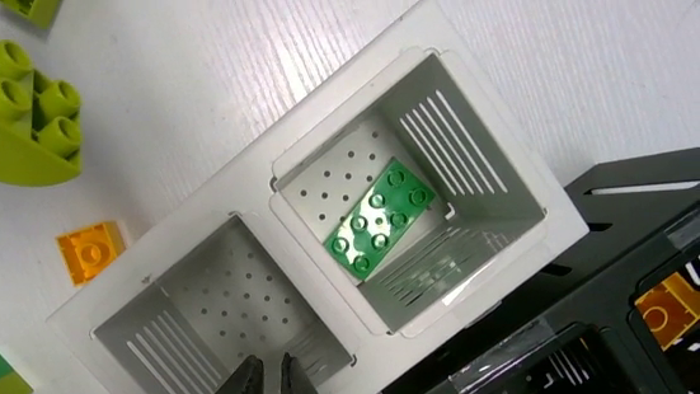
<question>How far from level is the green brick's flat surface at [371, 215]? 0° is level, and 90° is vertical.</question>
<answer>2°.</answer>
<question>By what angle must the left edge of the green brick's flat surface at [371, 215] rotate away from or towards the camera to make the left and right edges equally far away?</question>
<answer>Turn it away from the camera by 8°.</answer>
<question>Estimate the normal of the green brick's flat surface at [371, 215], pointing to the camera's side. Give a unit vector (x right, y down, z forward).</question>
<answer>x=0.10, y=-0.01, z=-1.00</answer>
